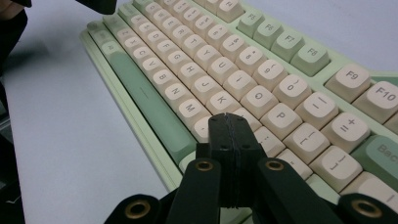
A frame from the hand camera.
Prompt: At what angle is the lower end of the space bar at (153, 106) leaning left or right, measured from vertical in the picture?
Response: 36° right

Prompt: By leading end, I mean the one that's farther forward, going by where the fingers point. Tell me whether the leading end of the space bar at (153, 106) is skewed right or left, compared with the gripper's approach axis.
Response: left

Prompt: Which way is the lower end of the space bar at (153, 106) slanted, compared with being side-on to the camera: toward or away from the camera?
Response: toward the camera

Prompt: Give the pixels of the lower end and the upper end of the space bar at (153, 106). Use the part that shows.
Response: (189, 155) and (113, 53)

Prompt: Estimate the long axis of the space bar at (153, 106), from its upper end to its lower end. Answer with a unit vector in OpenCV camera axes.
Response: [0.55, 0.60, -0.58]

